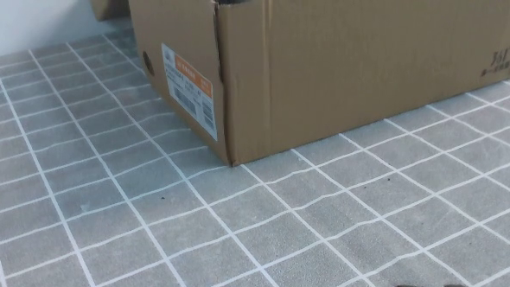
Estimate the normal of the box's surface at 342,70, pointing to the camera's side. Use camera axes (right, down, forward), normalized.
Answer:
x=0.49, y=0.45, z=-0.75
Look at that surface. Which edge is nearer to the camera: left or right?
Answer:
the left edge
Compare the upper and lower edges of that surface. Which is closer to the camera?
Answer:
the upper edge
